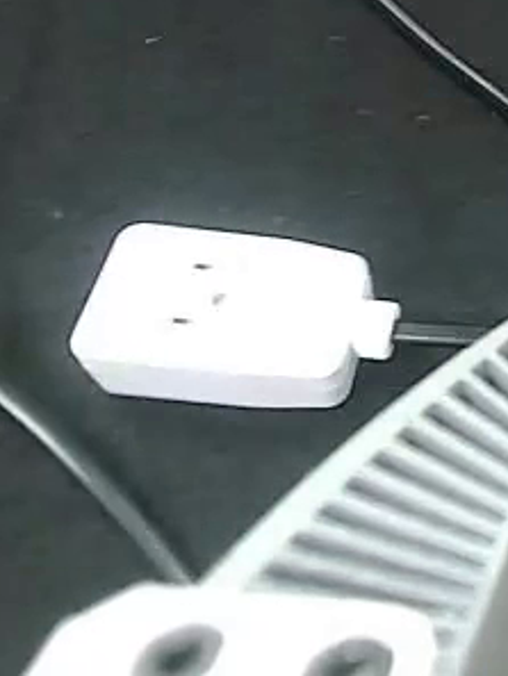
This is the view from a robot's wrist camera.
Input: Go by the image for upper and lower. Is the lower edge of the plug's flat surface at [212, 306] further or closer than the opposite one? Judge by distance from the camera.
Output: Closer
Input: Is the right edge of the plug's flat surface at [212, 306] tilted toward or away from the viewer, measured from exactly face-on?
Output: Toward
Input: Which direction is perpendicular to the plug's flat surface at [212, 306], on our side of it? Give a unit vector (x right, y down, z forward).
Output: (-0.17, -0.42, -0.89)
